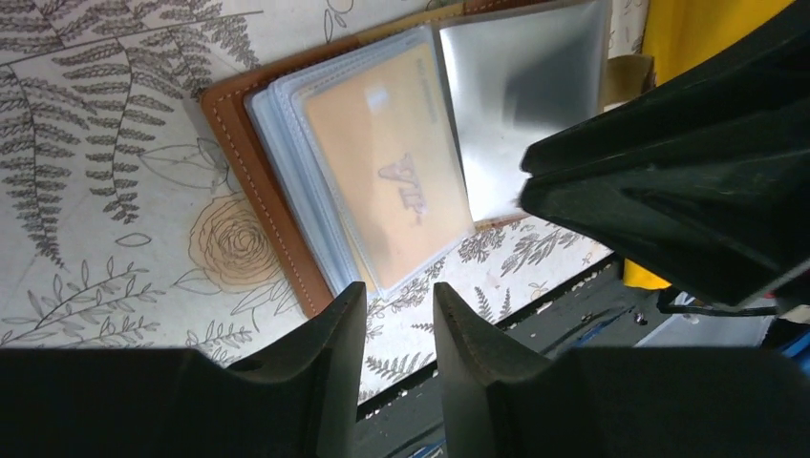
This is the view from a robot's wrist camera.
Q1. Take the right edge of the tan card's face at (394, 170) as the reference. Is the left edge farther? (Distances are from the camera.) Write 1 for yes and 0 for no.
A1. 0

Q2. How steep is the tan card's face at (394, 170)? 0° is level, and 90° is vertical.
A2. 4 degrees.

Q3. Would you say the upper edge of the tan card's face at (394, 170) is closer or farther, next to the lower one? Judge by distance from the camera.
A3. Closer.

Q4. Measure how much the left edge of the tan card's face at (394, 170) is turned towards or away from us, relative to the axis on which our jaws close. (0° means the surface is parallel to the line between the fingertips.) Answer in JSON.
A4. {"direction": "towards", "degrees": 35}

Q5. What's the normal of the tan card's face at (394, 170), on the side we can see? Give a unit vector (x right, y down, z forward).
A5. x=0.57, y=0.32, z=-0.76

